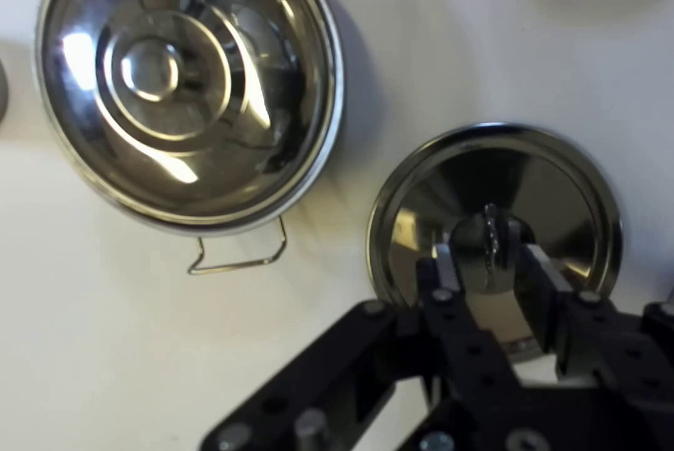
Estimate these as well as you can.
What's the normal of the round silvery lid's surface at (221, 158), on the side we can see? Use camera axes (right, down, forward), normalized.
[-0.03, 0.19, -0.98]
